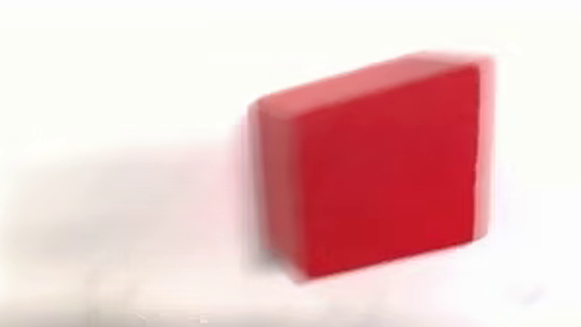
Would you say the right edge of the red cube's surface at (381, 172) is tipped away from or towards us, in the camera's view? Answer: Away.
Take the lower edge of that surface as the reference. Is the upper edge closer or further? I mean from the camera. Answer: Closer.
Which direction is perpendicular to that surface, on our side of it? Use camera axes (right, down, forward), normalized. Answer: x=0.23, y=0.17, z=-0.96
